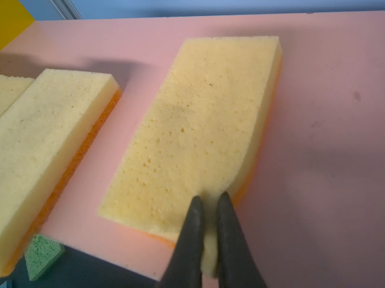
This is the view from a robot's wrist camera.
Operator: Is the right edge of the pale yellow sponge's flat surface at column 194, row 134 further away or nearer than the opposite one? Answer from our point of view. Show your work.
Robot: Normal (right, down, forward): x=-0.28, y=-0.42, z=-0.86
Result: Nearer
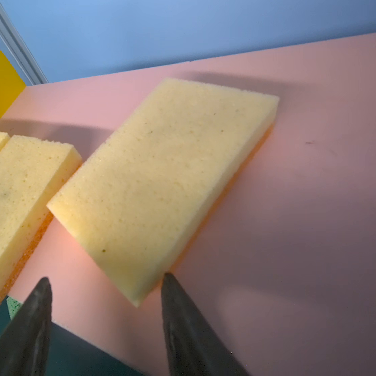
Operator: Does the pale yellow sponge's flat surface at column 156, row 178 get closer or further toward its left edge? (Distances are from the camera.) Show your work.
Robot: Normal (right, down, forward): x=-0.07, y=-0.49, z=-0.87
Result: Further
